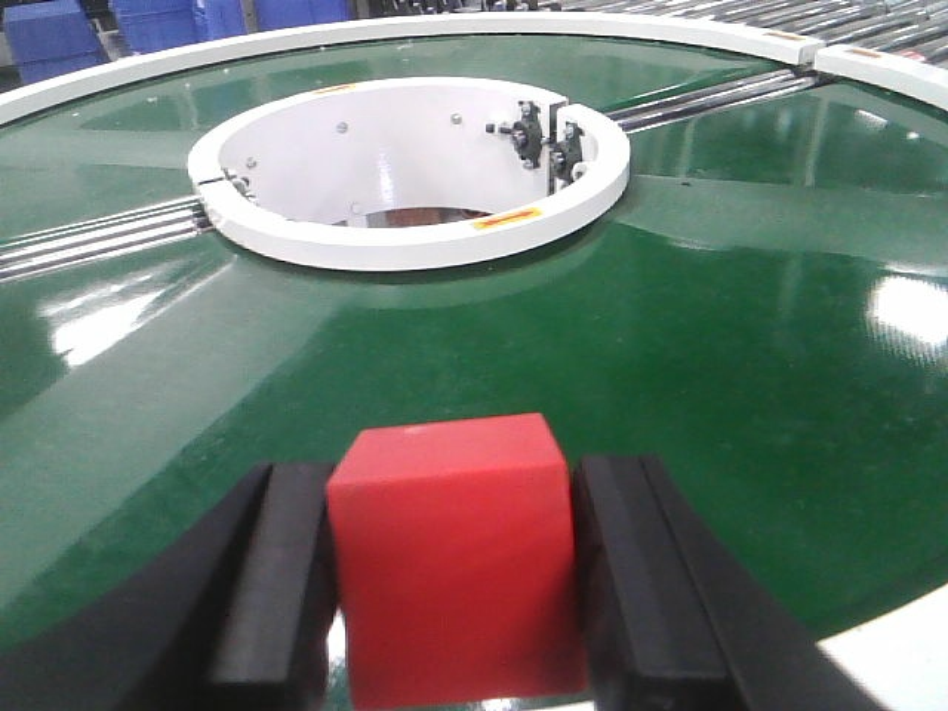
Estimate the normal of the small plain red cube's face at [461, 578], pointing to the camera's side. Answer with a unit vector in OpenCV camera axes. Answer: [0.03, 0.30, -0.95]
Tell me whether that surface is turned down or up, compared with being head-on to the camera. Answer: down
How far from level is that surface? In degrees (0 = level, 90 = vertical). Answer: 71 degrees
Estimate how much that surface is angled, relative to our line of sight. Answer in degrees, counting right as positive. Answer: 1
